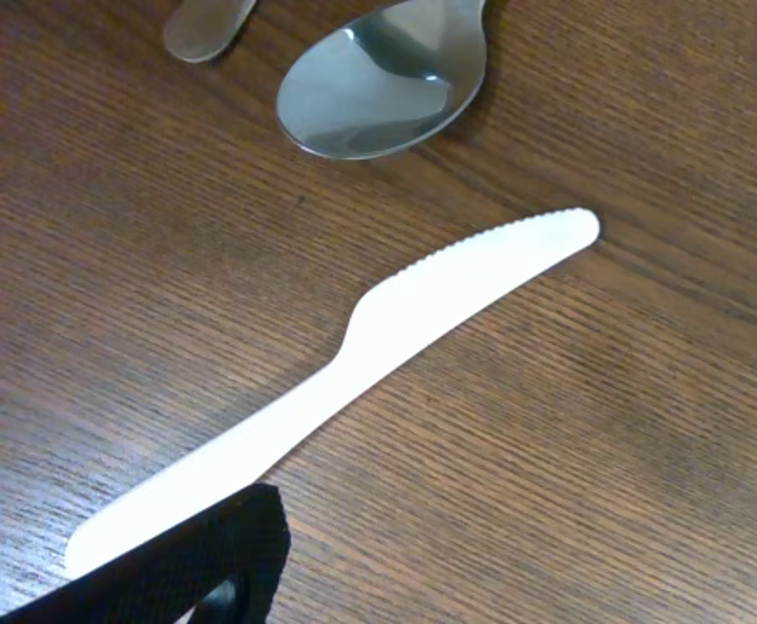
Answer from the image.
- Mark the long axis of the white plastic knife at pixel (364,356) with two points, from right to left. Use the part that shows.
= (580,194) and (71,577)
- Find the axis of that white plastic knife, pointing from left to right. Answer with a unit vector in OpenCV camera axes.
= (0.77, -0.60, -0.22)
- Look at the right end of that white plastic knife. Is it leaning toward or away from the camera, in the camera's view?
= Toward the camera.
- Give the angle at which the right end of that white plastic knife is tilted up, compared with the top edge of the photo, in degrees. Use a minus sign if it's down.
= 37
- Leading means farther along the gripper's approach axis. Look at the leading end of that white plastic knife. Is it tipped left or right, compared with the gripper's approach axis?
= Right.
